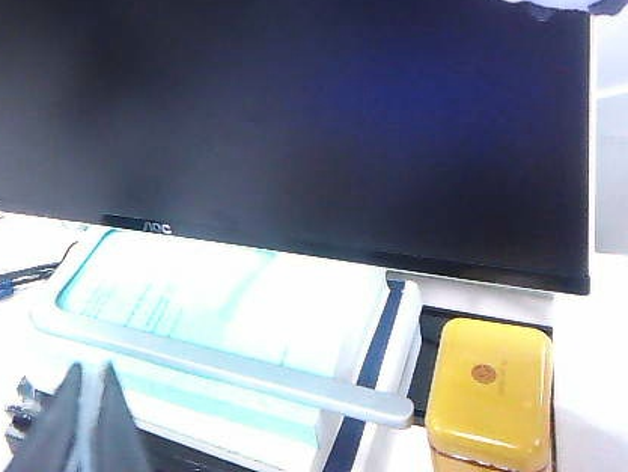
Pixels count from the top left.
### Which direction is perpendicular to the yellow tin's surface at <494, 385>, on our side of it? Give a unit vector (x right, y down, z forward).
(-0.16, -0.69, -0.71)

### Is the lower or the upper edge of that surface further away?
Upper.

